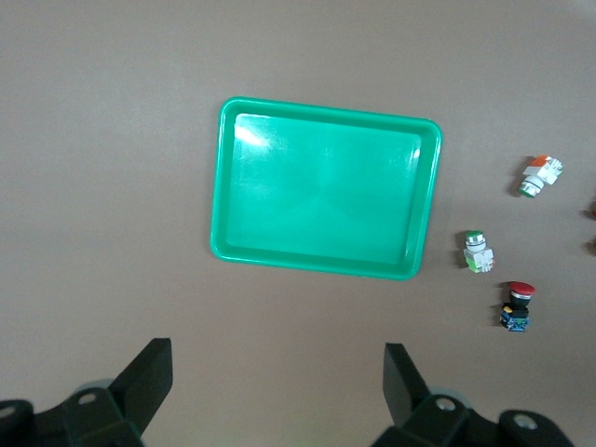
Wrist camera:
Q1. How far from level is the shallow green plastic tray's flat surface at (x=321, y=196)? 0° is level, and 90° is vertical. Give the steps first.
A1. Normal (right, down, forward): [0.00, 0.18, -0.98]
Up: [0.00, 0.18, -0.98]
Result: 0 deg

